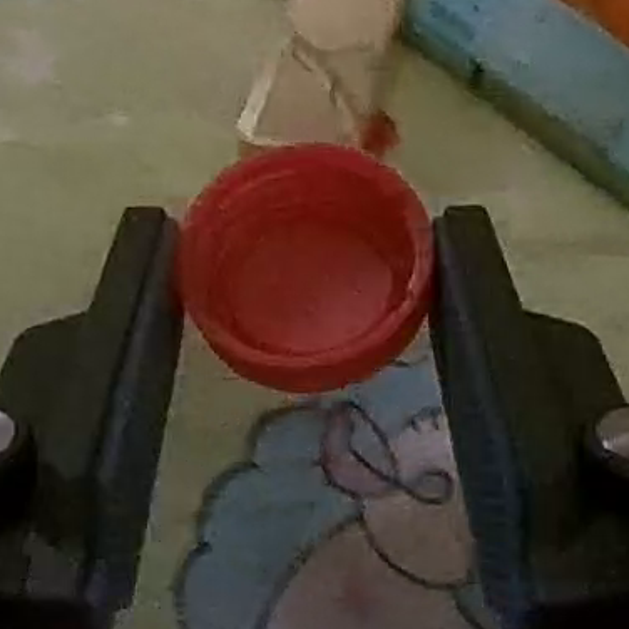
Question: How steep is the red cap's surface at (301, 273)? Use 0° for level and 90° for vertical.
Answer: 20 degrees

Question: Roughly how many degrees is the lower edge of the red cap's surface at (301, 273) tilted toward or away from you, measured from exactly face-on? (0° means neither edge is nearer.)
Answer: 10 degrees toward

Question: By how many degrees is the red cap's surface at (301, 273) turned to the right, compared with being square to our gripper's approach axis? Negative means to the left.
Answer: 3

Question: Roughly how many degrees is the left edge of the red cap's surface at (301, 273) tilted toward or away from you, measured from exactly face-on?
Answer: 3 degrees toward

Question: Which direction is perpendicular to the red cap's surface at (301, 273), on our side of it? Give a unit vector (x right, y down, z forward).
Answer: [0.06, -0.13, -0.99]

